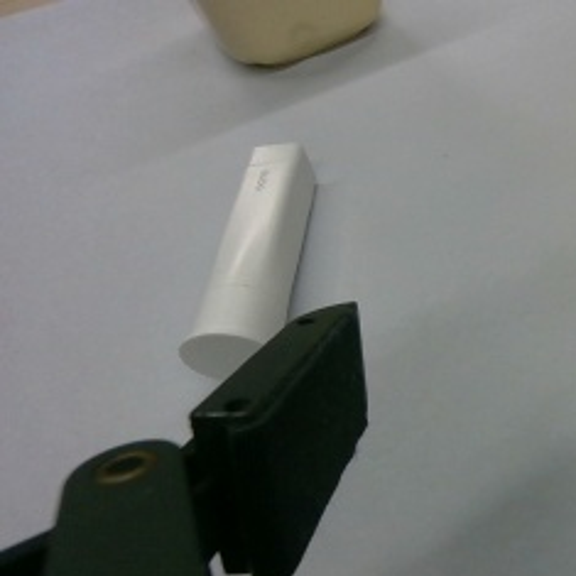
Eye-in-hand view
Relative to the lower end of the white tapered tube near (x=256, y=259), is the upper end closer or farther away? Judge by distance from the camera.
Farther away
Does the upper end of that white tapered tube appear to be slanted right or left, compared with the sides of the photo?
Right
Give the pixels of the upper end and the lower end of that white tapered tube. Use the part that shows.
(x=291, y=143) and (x=220, y=378)
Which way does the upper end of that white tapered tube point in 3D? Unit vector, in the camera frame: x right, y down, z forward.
x=0.18, y=-0.77, z=0.61
